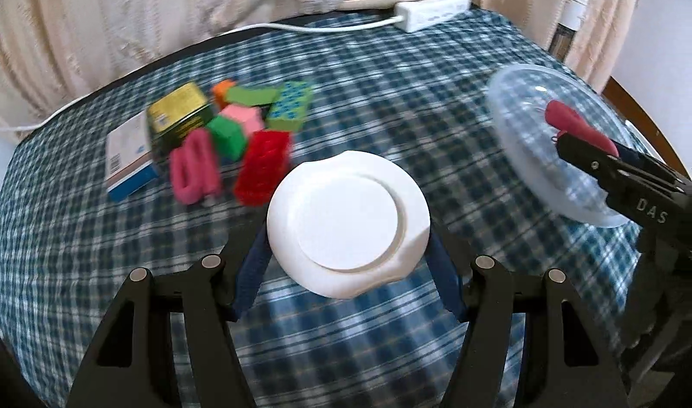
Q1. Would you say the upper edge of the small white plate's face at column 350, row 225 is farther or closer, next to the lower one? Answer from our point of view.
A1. farther

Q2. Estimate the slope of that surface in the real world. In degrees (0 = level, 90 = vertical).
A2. 8°

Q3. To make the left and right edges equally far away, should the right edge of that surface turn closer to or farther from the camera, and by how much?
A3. turn it 2° closer to the camera

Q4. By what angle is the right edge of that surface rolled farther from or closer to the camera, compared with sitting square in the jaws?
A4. 0°

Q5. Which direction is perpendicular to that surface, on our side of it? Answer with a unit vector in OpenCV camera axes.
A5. (0.02, -0.34, -0.94)

